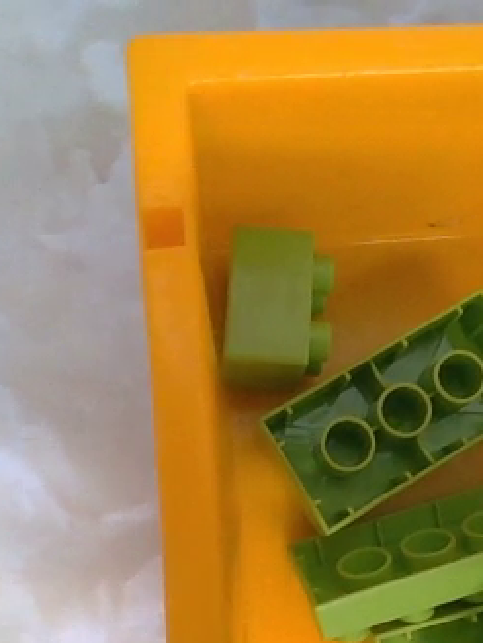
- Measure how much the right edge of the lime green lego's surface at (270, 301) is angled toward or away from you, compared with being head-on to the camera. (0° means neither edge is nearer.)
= 5 degrees away from me
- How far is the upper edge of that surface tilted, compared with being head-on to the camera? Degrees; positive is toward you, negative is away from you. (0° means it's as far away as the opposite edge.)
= -18
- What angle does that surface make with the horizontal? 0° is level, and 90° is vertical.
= 3 degrees
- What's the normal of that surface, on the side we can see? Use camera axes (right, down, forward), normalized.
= [0.04, -0.29, -0.96]
